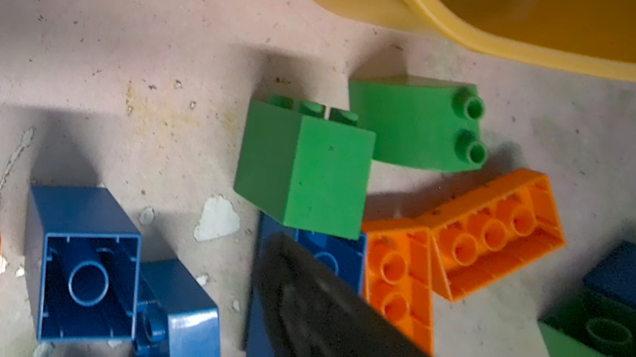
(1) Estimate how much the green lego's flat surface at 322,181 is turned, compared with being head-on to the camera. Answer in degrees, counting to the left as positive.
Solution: -39
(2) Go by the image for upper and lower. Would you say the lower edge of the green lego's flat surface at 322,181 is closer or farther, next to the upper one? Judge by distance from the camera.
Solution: farther
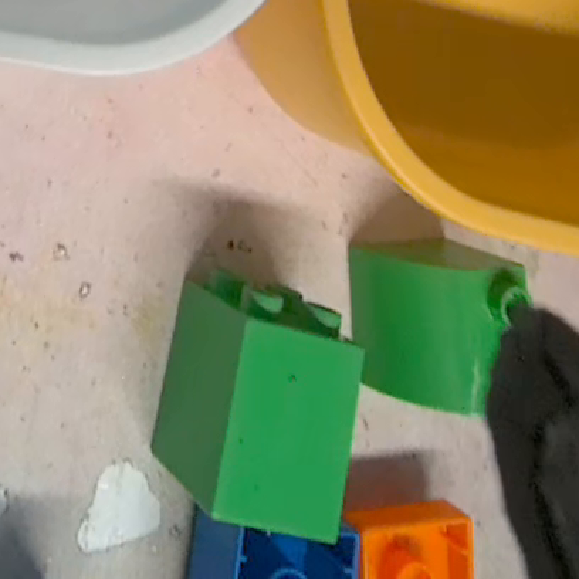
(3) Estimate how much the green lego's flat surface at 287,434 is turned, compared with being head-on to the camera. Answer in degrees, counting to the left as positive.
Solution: -29
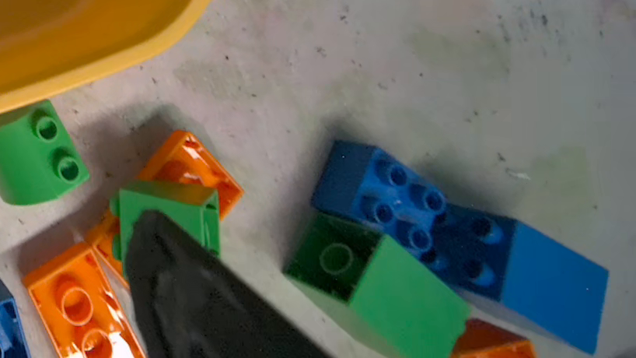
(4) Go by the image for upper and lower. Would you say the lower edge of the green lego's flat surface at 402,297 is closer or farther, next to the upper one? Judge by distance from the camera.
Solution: farther
